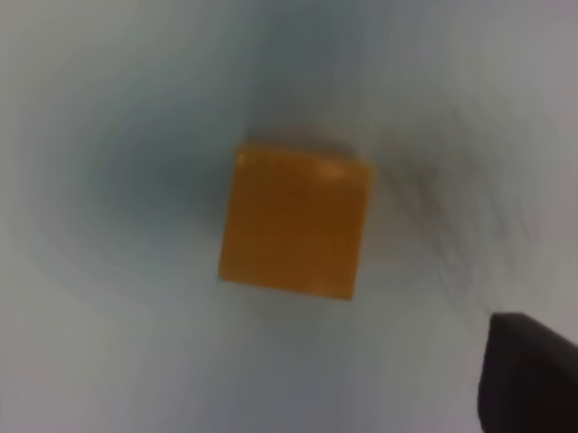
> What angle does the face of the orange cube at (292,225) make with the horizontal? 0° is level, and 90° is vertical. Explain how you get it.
Normal (right, down, forward): [-0.02, 0.22, -0.97]
Up: [-0.02, 0.17, -0.99]
Result: 3 deg
